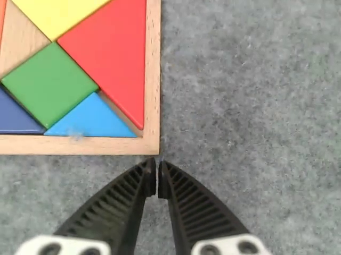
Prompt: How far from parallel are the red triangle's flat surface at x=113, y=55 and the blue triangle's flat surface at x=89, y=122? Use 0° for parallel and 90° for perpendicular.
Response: 1°.

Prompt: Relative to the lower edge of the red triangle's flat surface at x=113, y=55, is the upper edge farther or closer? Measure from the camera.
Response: Farther.

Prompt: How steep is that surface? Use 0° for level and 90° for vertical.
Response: 1°.

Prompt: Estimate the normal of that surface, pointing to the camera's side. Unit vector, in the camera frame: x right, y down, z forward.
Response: x=0.18, y=-0.12, z=-0.98

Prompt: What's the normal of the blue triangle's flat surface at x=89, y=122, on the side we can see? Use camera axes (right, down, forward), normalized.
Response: x=0.18, y=-0.13, z=-0.97

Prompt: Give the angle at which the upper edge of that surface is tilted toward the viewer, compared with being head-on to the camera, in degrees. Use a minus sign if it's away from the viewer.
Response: -9

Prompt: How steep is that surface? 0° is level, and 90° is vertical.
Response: 1°.

